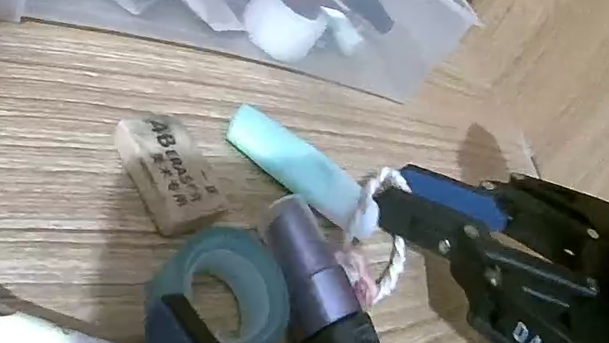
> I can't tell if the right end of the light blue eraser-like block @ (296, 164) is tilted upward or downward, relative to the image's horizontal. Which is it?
down
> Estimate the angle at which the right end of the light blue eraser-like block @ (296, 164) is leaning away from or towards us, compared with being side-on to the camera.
7 degrees away
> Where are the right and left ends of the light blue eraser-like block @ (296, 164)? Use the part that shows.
(358, 212) and (232, 118)
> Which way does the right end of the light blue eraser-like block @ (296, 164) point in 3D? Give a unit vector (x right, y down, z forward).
x=0.82, y=0.56, z=0.15
